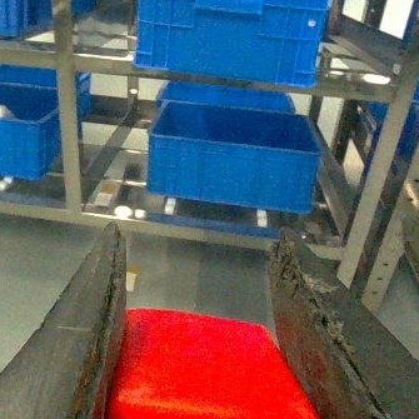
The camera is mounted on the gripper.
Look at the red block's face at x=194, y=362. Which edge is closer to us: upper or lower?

The lower edge.

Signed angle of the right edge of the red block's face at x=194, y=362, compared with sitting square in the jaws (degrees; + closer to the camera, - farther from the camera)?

-1

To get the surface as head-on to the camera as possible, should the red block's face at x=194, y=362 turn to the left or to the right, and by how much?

Turn it 7° to the left.

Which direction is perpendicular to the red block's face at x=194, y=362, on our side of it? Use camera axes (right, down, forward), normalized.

x=0.07, y=-0.92, z=-0.37

